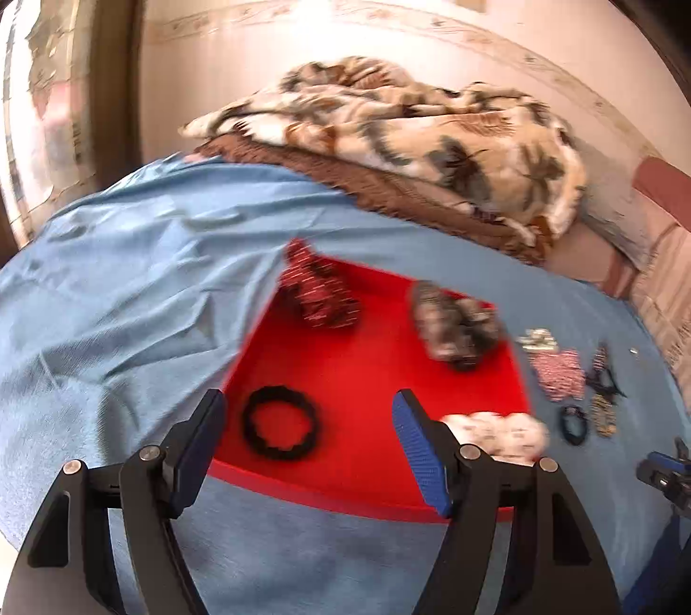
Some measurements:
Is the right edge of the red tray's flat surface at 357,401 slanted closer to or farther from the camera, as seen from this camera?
Farther from the camera.

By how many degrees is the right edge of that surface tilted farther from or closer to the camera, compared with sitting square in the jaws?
8 deg farther from the camera.

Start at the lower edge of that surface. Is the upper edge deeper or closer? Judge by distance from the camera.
Deeper.

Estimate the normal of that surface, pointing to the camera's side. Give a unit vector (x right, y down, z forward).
x=0.24, y=-0.75, z=-0.62

